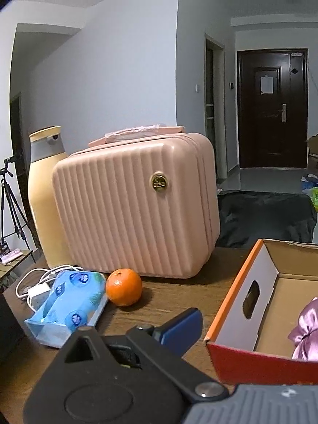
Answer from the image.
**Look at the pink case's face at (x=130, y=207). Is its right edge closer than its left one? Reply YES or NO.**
YES

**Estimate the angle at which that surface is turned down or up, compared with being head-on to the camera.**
24° down

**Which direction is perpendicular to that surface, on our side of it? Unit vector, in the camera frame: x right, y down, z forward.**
[-0.44, 0.36, -0.82]

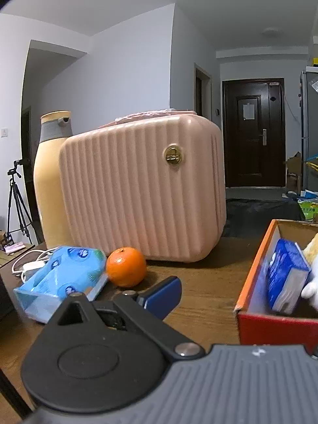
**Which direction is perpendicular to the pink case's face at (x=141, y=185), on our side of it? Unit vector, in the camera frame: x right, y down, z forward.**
[-0.42, 0.29, -0.86]

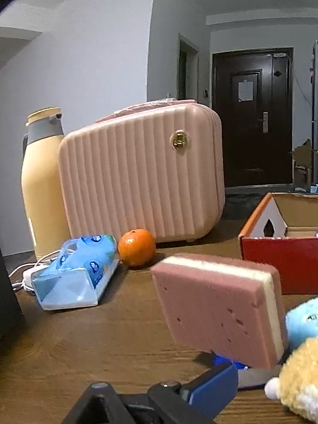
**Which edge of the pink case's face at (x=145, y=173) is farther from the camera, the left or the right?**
the left edge

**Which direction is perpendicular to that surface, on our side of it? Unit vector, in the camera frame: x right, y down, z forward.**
[-0.32, 0.26, -0.91]

